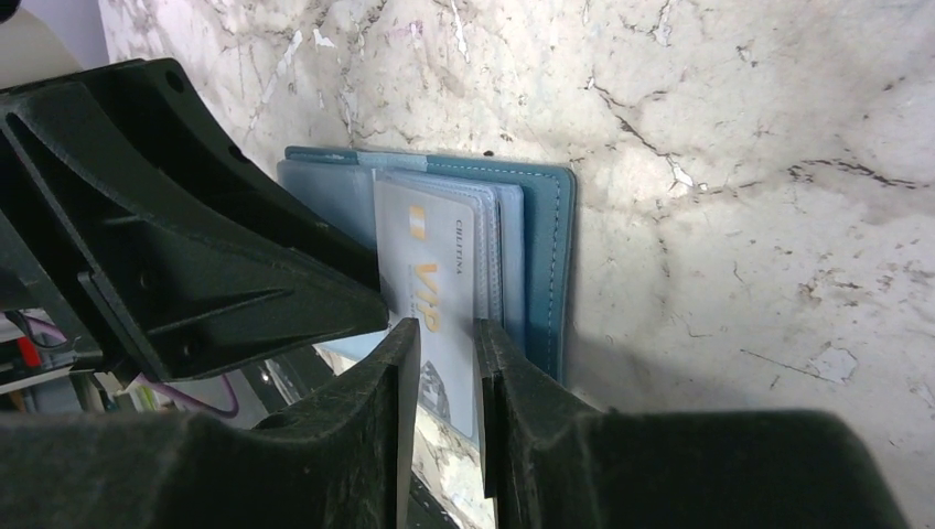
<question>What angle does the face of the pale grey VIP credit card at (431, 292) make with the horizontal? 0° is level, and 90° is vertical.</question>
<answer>2°.</answer>
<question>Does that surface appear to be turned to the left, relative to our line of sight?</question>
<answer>Yes.</answer>
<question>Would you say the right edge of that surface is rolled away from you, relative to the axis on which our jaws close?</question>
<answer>No.</answer>
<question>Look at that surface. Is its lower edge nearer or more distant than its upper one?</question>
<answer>More distant.</answer>
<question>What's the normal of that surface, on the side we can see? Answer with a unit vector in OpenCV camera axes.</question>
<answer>(-0.74, 0.24, -0.63)</answer>
